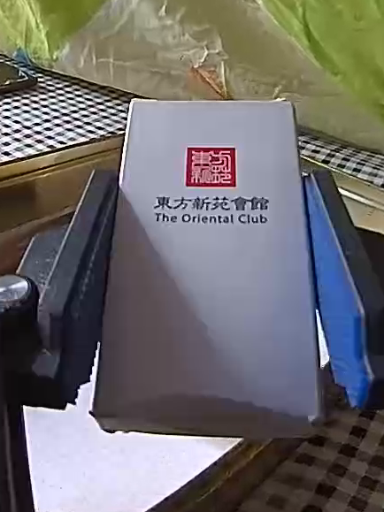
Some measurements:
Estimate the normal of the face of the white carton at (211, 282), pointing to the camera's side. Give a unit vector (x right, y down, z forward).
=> [-0.04, -0.40, -0.92]
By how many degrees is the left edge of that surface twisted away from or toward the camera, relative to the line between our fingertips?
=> 1 degree away from the camera
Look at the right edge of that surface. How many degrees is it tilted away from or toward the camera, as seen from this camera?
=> 0 degrees
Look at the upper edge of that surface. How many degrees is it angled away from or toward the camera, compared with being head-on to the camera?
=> 21 degrees away from the camera
